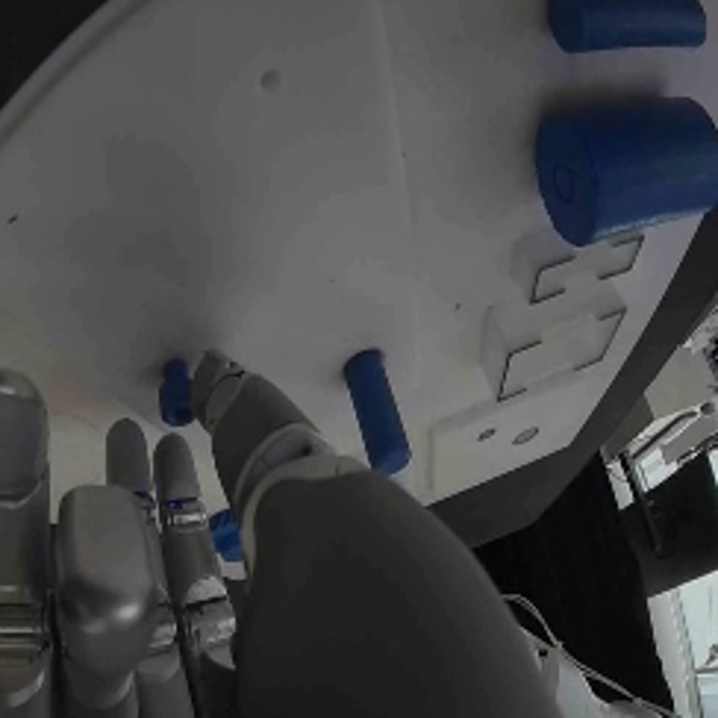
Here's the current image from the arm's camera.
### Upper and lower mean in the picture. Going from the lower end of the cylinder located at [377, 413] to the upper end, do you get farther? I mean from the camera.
yes

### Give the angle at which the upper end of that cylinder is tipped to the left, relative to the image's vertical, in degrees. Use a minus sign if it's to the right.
19

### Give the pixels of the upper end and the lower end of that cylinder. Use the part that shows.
[356, 355] and [397, 471]

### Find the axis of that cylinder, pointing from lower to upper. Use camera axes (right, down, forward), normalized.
x=-0.37, y=-0.81, z=0.46

